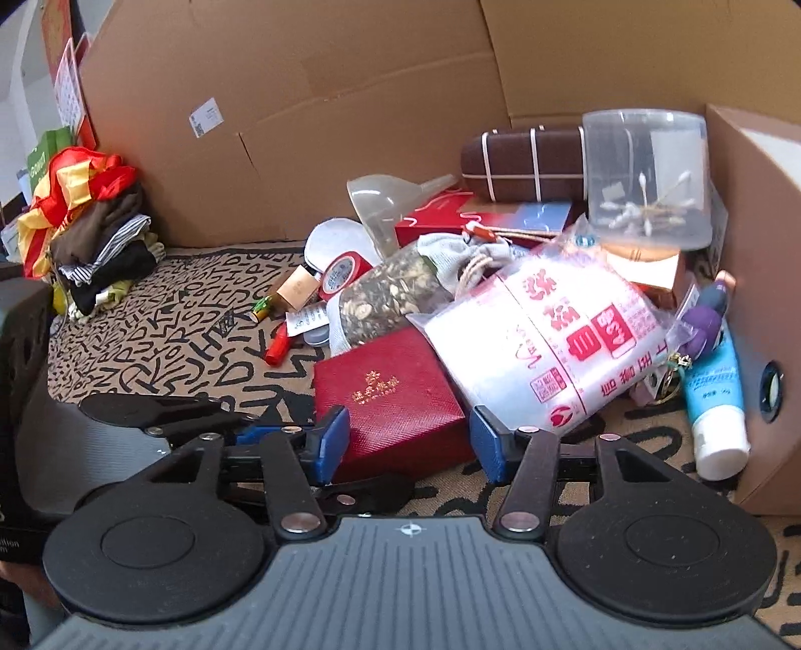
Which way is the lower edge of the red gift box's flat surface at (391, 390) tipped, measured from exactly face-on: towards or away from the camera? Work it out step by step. Normal (right, down, forward): x=-0.28, y=-0.73, z=-0.62
Result: Towards the camera
